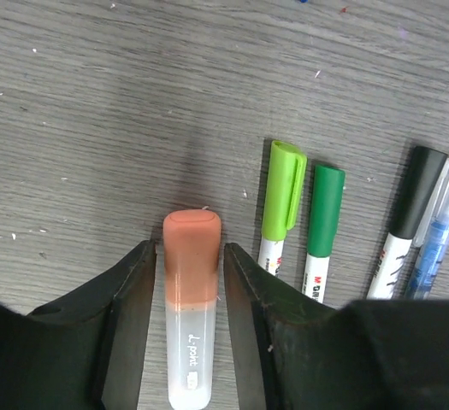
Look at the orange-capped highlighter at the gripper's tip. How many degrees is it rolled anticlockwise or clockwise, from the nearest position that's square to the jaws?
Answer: 0°
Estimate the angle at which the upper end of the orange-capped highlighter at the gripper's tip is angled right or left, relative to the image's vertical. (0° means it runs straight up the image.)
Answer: 0°
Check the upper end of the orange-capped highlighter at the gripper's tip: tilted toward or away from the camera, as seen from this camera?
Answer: Toward
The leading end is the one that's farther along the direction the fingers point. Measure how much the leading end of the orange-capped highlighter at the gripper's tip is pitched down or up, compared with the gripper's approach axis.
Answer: 66° up
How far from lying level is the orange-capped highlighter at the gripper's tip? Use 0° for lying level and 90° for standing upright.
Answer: 3°
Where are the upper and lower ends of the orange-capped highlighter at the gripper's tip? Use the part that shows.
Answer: (190, 210) and (190, 409)
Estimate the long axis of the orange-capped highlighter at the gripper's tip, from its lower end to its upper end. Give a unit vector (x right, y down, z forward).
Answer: (0.04, -0.91, -0.42)
